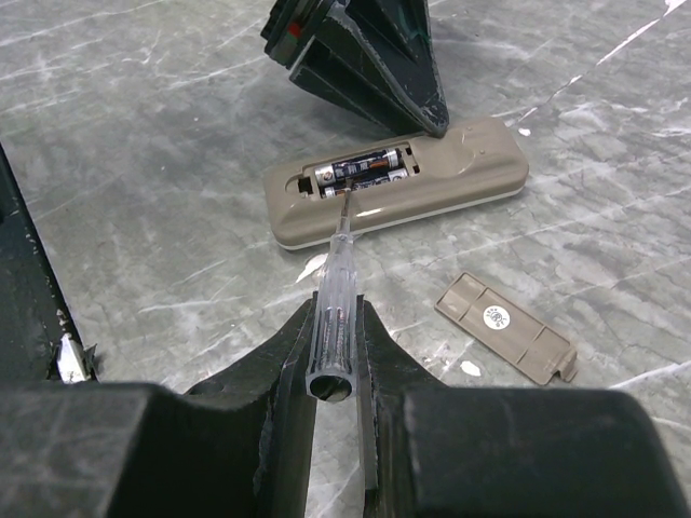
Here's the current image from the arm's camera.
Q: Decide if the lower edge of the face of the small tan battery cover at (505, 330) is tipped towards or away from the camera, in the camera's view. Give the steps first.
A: Normal (right, down, forward): [-0.15, -0.53, -0.83]
Result: Towards
